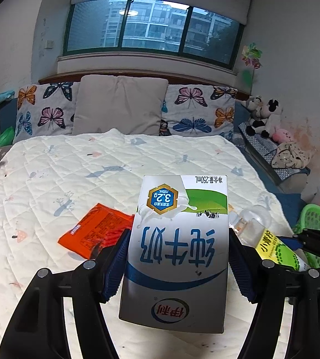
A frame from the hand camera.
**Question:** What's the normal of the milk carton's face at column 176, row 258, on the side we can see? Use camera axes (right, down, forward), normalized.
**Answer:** (-0.22, -0.57, -0.79)

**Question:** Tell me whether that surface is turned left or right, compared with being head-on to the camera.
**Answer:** left

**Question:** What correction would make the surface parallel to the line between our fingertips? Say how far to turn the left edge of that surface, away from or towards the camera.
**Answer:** turn it 9° towards the camera

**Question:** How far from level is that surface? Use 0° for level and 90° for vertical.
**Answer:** 24°

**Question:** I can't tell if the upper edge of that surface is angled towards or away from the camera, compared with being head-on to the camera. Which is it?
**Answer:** away from the camera

